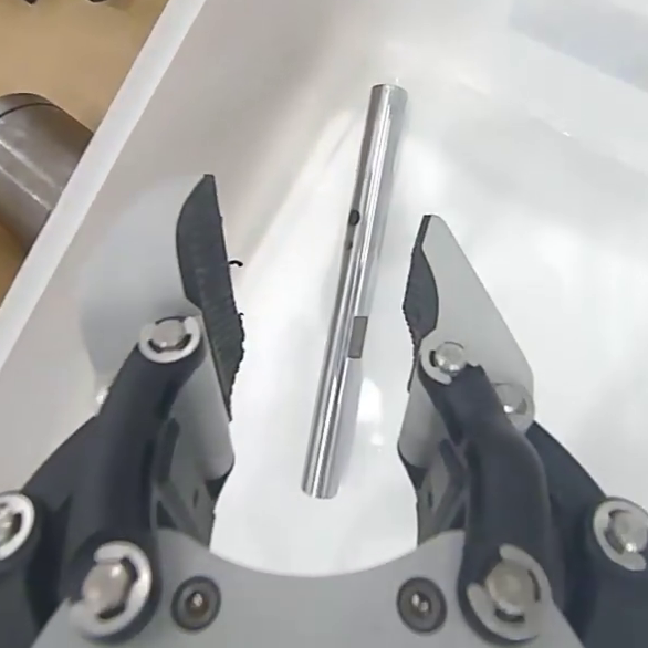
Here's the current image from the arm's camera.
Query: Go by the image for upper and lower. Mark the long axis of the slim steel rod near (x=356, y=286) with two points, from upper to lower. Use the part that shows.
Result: (x=388, y=83) and (x=321, y=499)
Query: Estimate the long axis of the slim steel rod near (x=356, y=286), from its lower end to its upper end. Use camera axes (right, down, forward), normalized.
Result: [0.16, -0.97, -0.16]
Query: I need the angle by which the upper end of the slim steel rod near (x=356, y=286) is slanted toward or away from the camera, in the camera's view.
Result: 6° toward.
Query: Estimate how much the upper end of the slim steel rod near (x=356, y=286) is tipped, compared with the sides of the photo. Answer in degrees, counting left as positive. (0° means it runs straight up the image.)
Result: -9
